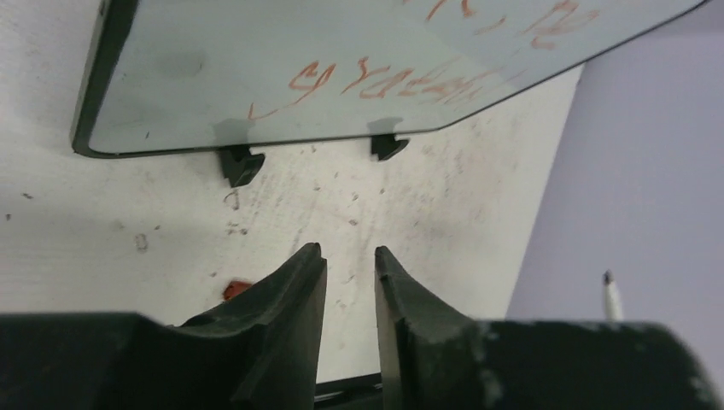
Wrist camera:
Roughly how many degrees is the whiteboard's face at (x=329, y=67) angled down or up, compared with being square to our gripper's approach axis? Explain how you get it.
Normal (right, down, forward): (0.30, 0.95, -0.06)
Fingers: (0.01, -0.77, 0.64)
Result: 37 degrees down
